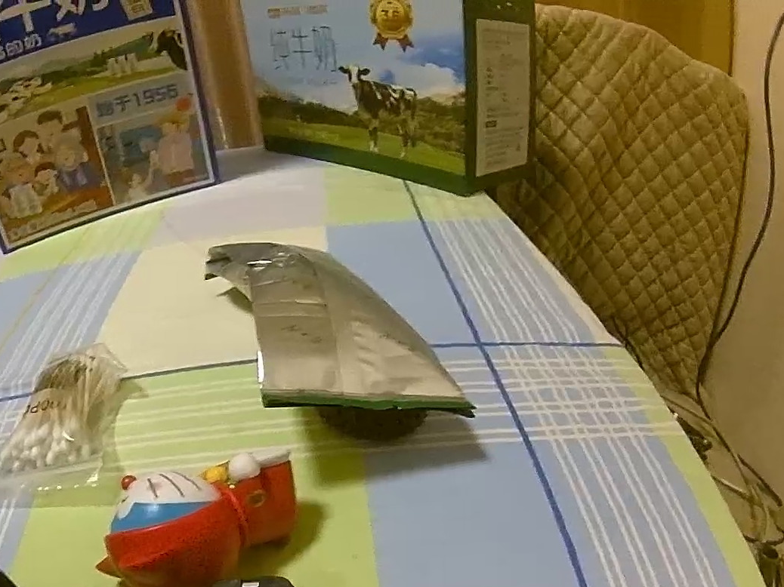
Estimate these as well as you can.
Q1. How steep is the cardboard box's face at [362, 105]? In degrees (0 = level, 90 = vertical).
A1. 89 deg

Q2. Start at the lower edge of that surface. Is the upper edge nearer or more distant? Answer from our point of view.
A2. nearer

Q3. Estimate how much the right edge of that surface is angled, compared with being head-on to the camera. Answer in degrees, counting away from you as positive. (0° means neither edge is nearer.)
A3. -42

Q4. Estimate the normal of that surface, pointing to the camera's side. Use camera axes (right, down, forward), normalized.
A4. (-0.64, 0.36, -0.68)

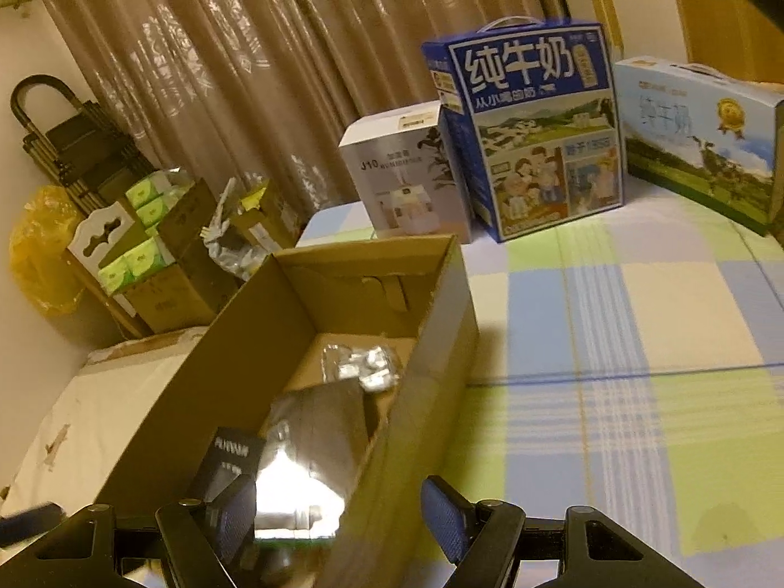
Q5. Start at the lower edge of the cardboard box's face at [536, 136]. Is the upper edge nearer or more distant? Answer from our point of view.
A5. nearer

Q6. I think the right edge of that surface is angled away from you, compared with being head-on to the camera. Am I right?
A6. yes

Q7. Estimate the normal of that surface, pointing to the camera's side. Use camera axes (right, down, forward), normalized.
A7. (0.19, 0.55, -0.81)

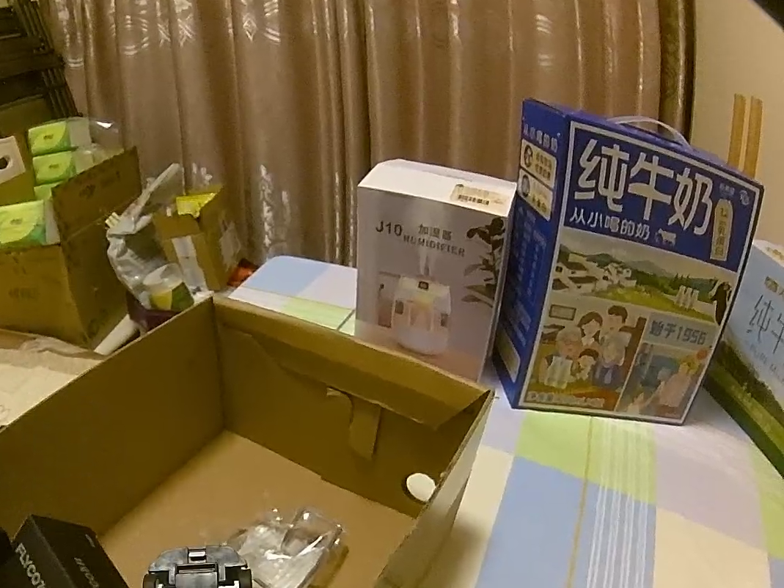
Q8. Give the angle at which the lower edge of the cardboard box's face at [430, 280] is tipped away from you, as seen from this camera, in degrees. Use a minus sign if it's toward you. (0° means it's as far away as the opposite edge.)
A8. 22

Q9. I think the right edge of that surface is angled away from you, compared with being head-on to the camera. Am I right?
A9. no

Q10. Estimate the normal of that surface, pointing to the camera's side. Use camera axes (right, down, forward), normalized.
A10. (-0.29, 0.39, -0.87)

